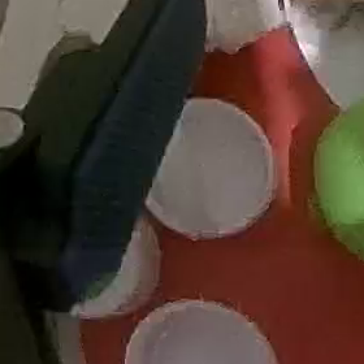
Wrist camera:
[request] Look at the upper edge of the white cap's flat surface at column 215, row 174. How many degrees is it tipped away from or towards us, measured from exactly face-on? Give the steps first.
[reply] Normal (right, down, forward): x=-0.21, y=-0.01, z=-0.98
Result: Away from us by 1°.
